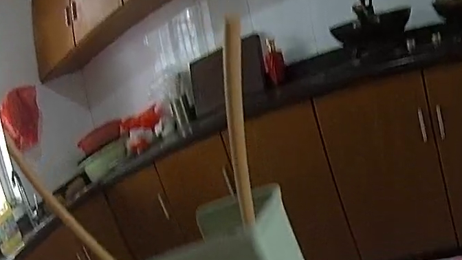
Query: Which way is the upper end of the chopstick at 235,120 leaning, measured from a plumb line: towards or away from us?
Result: Towards us.
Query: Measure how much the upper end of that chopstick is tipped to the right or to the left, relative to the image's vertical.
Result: 5° to the left.
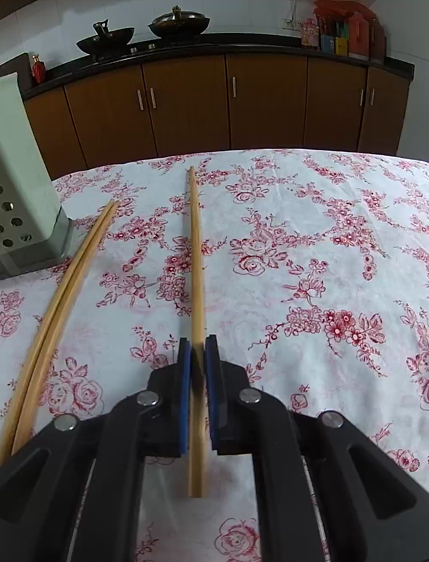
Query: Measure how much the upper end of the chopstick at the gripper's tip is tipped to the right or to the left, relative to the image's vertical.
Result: 1° to the left.
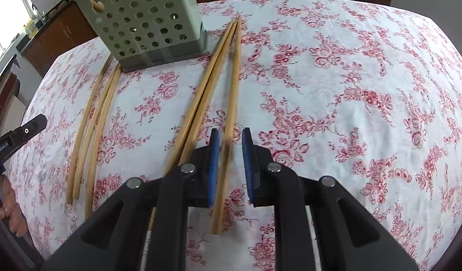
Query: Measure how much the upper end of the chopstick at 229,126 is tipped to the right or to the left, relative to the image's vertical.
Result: 7° to the right.
